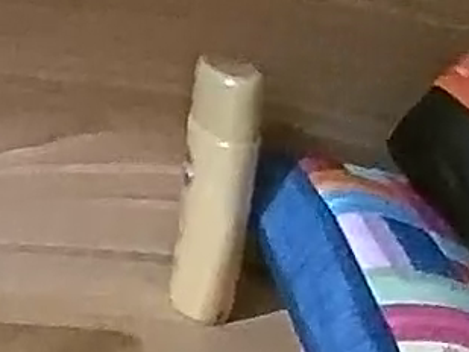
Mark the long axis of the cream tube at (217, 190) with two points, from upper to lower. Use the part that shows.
(230, 60) and (198, 320)
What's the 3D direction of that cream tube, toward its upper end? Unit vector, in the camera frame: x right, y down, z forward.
x=0.15, y=-0.92, z=-0.36
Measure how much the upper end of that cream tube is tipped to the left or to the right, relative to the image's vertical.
7 degrees right
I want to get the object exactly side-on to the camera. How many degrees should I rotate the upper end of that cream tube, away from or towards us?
turn it 23 degrees away from us
